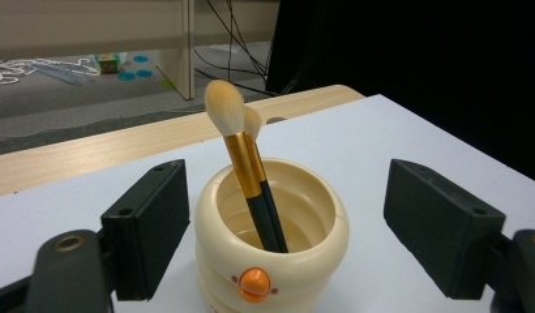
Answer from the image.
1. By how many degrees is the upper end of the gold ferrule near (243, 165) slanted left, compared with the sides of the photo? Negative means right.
18
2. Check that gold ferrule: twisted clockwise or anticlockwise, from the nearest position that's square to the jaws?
Anticlockwise.
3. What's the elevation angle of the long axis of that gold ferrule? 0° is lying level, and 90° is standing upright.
47°.
